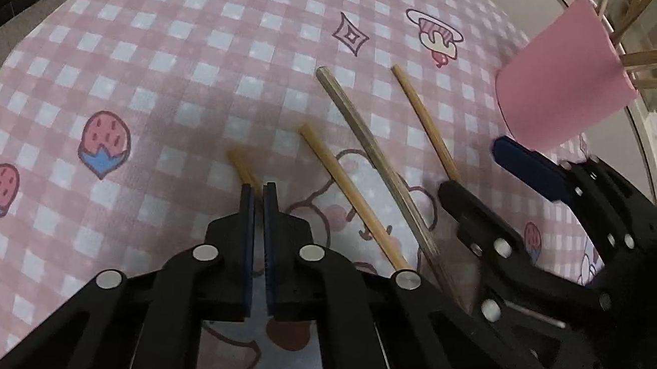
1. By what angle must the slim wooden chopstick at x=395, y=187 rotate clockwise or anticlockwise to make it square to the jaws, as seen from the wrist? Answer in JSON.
{"turn": "clockwise", "degrees": 33}
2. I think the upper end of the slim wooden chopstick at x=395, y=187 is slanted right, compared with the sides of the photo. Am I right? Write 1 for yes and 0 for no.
0
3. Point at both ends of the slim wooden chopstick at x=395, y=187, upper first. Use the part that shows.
x=319, y=67 and x=458, y=311
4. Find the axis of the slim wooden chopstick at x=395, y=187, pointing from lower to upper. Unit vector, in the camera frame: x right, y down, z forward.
x=-0.51, y=-0.86, z=0.01
